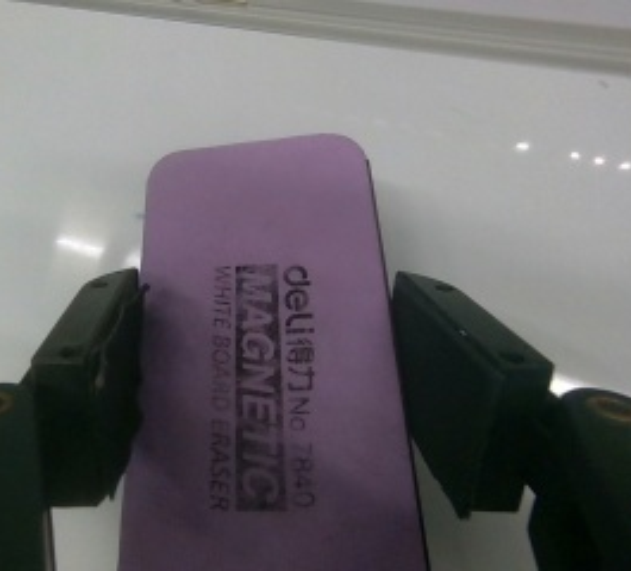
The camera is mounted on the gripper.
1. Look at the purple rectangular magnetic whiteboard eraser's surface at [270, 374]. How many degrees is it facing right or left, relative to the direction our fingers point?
Left by 14°.
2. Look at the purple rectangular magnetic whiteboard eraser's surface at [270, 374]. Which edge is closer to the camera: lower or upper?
The lower edge.
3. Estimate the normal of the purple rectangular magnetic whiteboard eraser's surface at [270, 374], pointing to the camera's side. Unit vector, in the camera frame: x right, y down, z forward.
(0.01, -0.40, -0.92)
